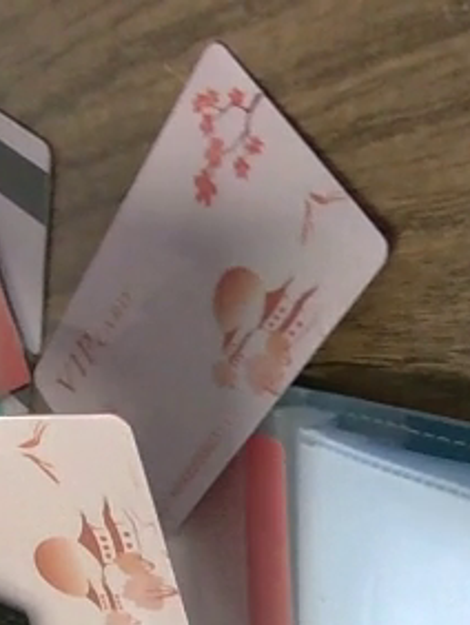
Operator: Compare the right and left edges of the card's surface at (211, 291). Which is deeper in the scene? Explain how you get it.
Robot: Normal (right, down, forward): [-0.70, -0.01, -0.71]
Result: the left edge
